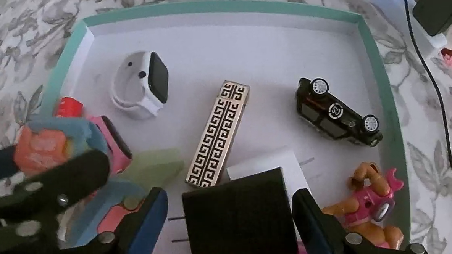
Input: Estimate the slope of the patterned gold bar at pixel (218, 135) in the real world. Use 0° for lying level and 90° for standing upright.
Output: 1°
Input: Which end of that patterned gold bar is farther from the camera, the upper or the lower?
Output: Upper
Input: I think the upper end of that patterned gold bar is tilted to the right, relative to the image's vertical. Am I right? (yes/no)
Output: Yes
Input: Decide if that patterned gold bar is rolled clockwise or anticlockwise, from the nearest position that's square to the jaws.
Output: Clockwise
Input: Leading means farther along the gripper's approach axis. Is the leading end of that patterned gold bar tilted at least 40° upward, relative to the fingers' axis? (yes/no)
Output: Yes
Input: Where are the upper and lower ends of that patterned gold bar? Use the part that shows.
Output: (237, 81) and (200, 188)
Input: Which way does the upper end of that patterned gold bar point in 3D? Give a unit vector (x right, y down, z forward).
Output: (0.31, -0.89, 0.33)
